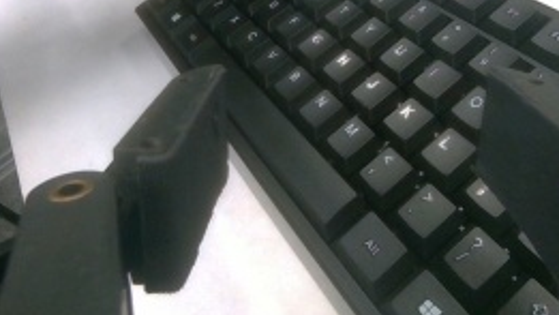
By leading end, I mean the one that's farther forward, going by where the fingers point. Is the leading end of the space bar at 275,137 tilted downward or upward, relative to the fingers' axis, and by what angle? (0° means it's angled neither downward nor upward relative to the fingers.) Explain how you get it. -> Ends: upper 207,49; lower 346,227
Axis, lower to upper (right, down, forward): (-0.48, -0.63, 0.61)
Fingers: (0.06, -0.48, 0.87)
Result: 18 degrees up
